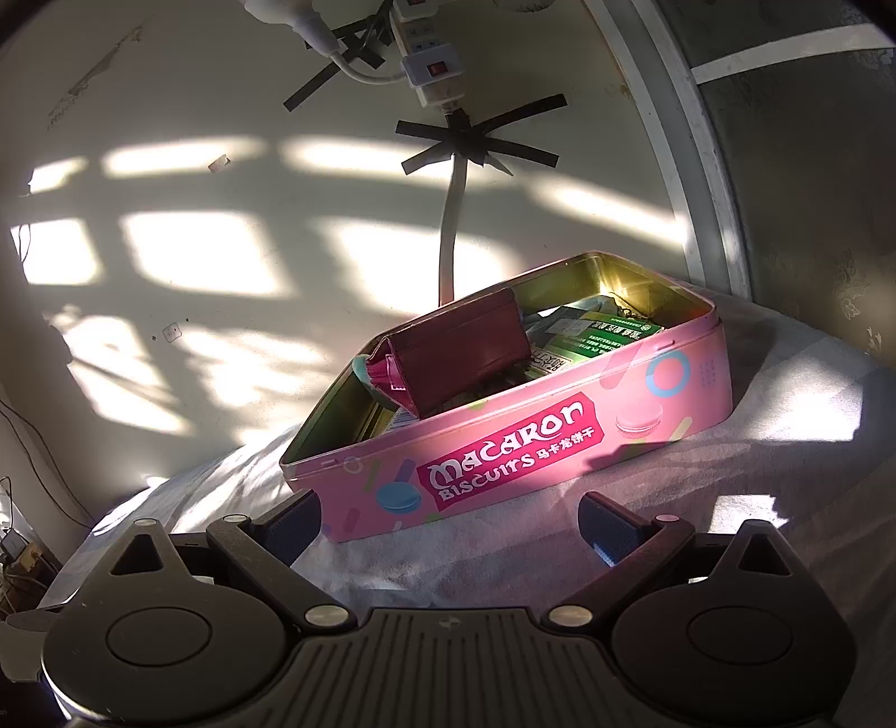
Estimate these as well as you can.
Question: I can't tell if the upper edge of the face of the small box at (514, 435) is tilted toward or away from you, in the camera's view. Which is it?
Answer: Toward me

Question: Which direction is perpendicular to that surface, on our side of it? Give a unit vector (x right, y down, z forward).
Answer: x=-0.08, y=0.37, z=-0.93

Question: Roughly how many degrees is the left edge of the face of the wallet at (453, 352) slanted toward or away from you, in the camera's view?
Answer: 27° toward me

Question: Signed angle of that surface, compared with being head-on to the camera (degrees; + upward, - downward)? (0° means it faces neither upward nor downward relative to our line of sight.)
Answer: 3

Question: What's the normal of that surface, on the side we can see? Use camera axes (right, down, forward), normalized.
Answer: x=0.45, y=-0.03, z=-0.89

